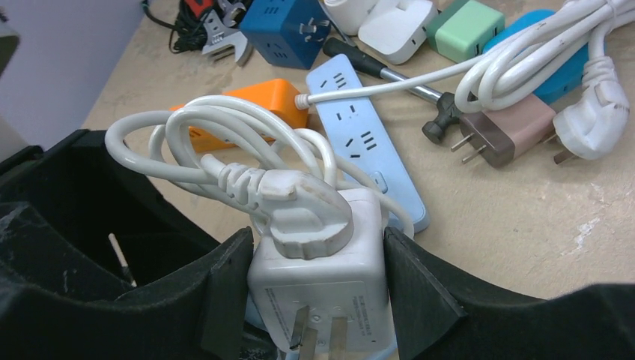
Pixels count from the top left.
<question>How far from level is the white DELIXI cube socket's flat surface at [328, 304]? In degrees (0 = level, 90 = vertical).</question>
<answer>54 deg.</answer>
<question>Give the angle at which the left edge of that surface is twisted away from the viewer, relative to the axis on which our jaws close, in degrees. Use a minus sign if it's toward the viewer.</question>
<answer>4</answer>
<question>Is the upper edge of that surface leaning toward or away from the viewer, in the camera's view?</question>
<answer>Toward the viewer.</answer>
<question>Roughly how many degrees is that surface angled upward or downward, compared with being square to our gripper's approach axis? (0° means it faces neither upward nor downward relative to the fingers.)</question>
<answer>Upward by 18 deg.</answer>
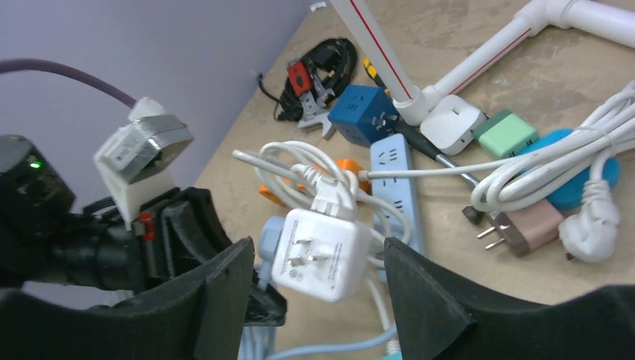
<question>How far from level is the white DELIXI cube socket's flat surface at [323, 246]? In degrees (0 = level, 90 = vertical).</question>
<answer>31 deg.</answer>
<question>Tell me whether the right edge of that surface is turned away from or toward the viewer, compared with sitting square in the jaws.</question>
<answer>Toward the viewer.</answer>
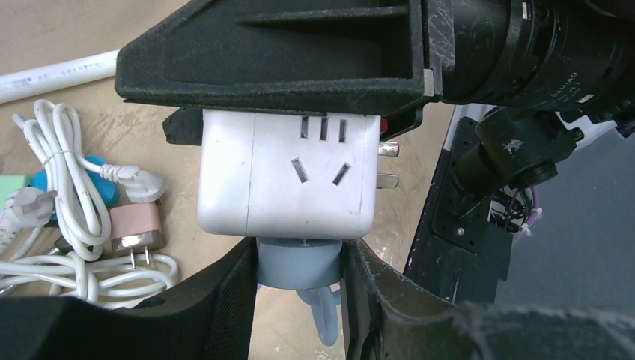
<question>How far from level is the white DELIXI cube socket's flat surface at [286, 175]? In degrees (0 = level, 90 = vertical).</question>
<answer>26 deg.</answer>
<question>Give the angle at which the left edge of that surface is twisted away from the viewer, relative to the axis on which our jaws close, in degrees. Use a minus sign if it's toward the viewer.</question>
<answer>-7</answer>
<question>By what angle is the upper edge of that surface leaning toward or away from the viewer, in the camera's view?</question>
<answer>Toward the viewer by 1 deg.</answer>
